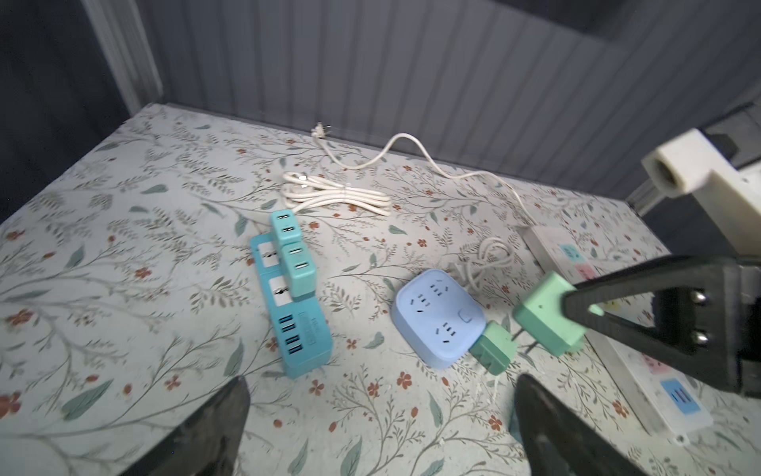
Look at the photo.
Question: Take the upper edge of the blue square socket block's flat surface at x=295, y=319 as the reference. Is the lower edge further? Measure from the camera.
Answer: no

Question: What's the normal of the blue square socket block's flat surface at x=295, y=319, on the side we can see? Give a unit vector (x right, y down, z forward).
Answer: (0.22, -0.65, -0.73)

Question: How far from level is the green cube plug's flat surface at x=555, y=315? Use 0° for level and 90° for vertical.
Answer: 53 deg

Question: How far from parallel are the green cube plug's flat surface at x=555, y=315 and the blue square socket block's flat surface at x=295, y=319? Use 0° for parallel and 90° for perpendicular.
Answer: 53 deg

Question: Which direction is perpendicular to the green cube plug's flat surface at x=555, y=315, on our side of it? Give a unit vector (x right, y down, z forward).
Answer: (-0.41, -0.06, -0.91)

